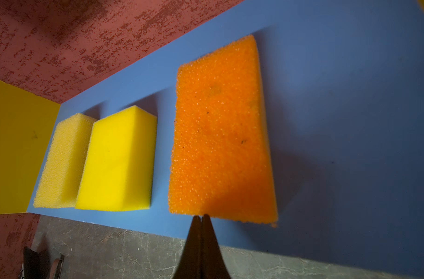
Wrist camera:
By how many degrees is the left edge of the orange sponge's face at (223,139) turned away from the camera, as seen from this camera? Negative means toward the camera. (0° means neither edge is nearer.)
24

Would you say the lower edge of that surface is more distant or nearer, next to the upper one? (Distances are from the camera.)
nearer

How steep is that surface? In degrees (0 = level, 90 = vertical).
2°

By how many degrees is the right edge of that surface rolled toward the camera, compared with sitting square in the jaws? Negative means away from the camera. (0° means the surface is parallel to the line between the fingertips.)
32

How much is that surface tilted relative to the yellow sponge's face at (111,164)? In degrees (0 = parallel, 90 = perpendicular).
4°

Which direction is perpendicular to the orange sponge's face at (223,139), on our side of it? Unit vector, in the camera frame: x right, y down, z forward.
x=-0.45, y=-0.27, z=-0.85

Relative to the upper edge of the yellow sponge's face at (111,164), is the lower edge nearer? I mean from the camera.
yes

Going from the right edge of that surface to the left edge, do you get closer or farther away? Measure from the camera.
farther away

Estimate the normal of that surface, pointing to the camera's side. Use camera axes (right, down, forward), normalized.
x=-0.39, y=-0.29, z=-0.87

